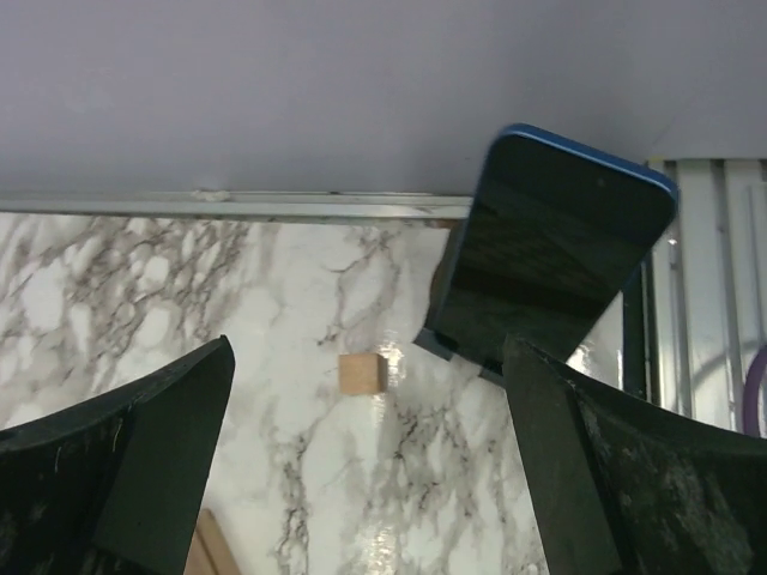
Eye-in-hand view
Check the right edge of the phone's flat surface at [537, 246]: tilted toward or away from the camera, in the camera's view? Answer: toward the camera
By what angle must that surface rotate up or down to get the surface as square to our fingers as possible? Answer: turn it up by 1 deg
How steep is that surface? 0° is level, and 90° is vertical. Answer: 63 deg
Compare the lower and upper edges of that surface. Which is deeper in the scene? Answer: the lower edge
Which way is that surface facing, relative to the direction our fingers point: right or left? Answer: left
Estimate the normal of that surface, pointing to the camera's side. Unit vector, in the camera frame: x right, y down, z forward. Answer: [-0.45, 0.69, -0.57]
